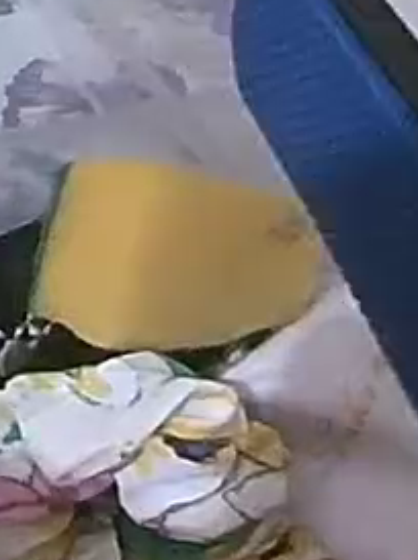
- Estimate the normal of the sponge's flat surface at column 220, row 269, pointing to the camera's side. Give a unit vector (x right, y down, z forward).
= (0.73, 0.06, -0.68)
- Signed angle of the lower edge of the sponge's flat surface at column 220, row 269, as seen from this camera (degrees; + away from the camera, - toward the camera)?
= 4
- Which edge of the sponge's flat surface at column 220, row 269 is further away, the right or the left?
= The right edge
